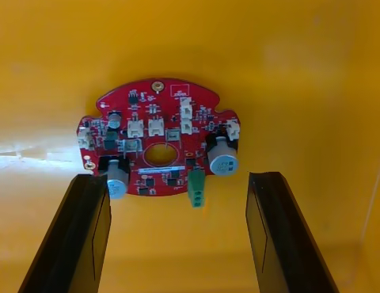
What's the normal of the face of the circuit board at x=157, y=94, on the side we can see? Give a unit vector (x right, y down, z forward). [0.11, 0.71, -0.70]
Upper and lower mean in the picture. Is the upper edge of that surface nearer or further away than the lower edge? nearer
